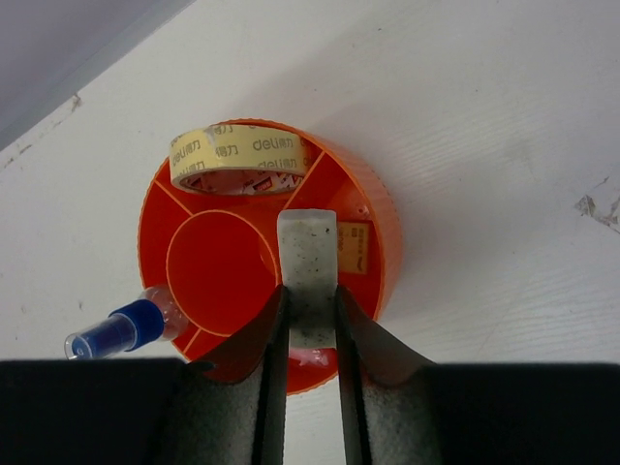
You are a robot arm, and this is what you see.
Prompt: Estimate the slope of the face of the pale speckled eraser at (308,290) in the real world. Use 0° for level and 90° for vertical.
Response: 22 degrees

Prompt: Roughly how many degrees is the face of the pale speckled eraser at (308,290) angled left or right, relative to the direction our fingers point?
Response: right by 2 degrees

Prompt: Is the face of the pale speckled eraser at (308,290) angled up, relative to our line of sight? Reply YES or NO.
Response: NO

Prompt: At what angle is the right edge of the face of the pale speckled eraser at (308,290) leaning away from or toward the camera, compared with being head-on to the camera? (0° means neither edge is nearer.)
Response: 0 degrees

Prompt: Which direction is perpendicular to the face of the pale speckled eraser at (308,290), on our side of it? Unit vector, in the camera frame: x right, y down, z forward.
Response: x=0.00, y=0.24, z=-0.97

